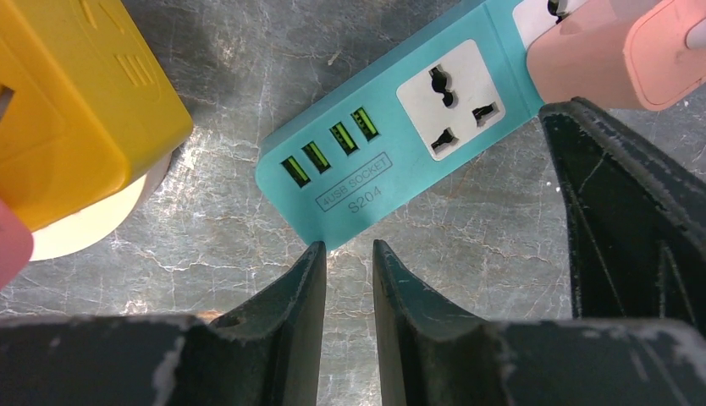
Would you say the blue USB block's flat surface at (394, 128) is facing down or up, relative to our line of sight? down
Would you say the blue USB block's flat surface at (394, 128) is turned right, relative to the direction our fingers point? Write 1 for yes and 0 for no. 1
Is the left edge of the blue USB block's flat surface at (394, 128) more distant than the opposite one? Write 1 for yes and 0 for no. 0
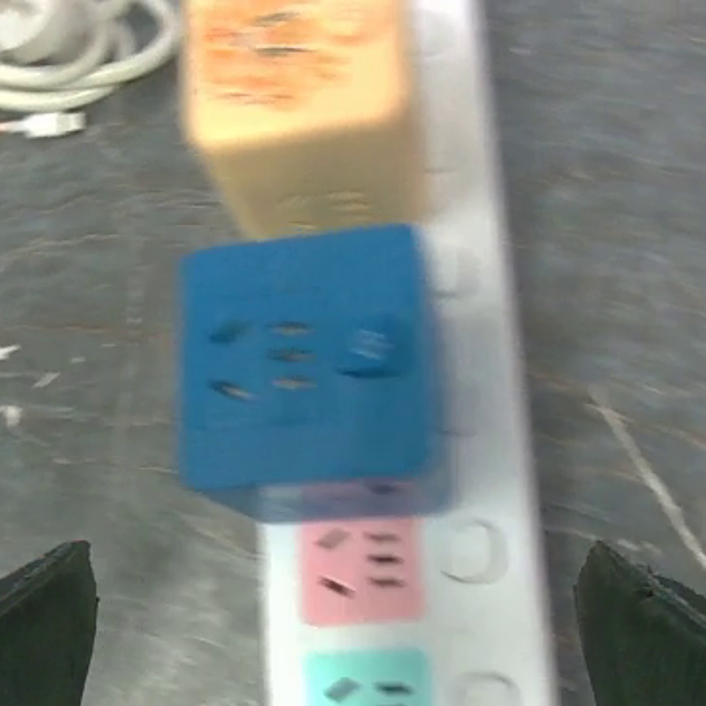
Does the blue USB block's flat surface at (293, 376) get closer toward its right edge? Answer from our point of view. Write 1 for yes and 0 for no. 1
